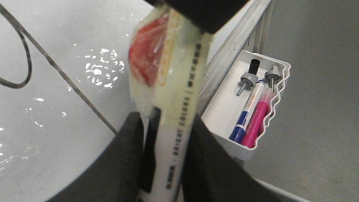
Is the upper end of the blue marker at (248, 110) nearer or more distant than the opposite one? More distant
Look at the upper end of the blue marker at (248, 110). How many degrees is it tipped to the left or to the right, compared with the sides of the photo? Right by 24 degrees
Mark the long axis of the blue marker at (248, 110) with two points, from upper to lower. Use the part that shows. (262, 79) and (234, 141)
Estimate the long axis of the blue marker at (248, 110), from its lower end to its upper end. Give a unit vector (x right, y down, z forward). (0.46, -0.61, 0.64)
